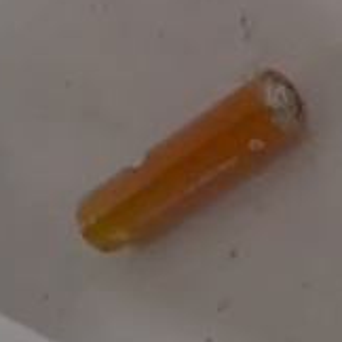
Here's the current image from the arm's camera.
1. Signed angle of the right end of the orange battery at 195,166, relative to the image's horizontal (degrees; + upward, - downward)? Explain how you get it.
Ends: right 302,93; left 85,241
Result: 34
